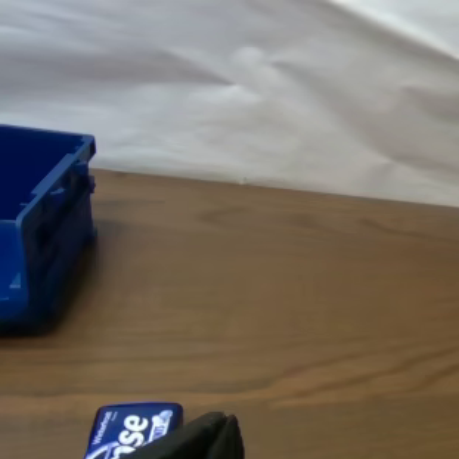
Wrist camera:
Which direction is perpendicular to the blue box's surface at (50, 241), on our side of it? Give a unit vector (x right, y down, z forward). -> x=1.00, y=0.08, z=-0.02
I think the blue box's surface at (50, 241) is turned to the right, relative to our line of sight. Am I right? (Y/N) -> Y
